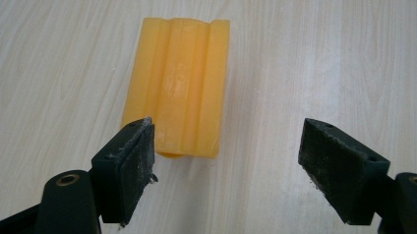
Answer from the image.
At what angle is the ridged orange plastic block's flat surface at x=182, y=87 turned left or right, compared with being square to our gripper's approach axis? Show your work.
Normal (right, down, forward): x=-0.06, y=-0.23, z=-0.97
Fingers: x=0.00, y=-0.30, z=0.96
Result: left by 4°

